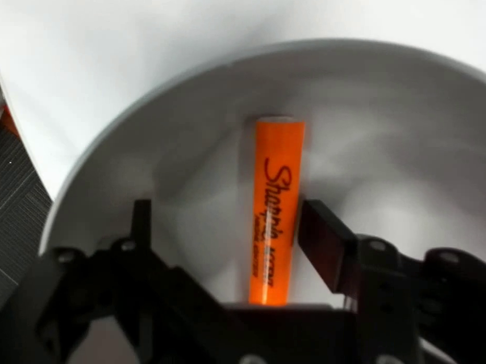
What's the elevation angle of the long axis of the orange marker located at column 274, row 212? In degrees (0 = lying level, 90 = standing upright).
4 deg
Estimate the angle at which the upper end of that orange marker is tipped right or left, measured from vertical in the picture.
Right by 4 deg
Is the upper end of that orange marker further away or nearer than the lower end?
Nearer
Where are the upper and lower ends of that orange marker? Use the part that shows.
column 281, row 120 and column 267, row 306
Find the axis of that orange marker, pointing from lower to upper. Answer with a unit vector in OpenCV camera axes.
x=0.04, y=-0.94, z=-0.33
